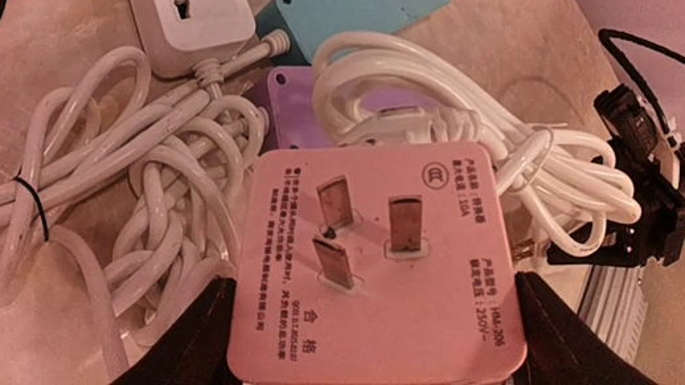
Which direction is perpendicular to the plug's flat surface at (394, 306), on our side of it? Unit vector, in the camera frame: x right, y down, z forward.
(-0.08, -0.53, -0.84)
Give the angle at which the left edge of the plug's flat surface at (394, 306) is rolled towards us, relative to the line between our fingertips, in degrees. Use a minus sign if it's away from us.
-1
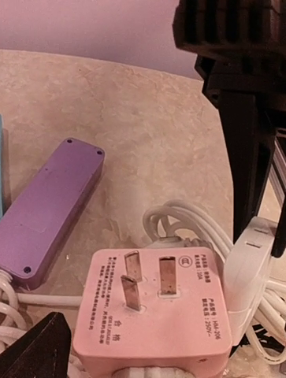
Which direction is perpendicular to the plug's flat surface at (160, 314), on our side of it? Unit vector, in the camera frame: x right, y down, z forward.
(-0.06, -0.85, -0.53)
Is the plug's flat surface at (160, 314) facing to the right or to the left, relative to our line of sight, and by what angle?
2° left.
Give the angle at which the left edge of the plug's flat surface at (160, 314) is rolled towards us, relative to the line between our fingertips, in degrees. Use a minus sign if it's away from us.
1
